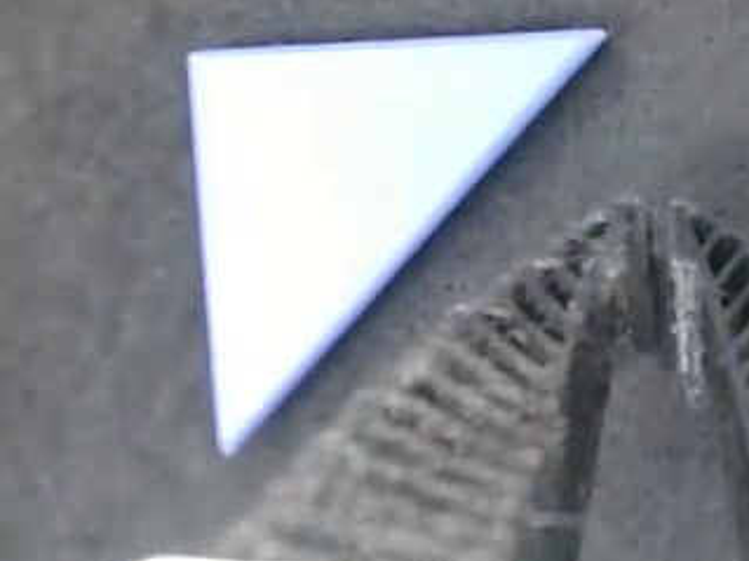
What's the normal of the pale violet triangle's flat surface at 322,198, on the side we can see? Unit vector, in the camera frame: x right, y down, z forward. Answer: (-0.26, 0.15, -0.95)
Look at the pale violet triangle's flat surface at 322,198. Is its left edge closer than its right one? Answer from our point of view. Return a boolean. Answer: false
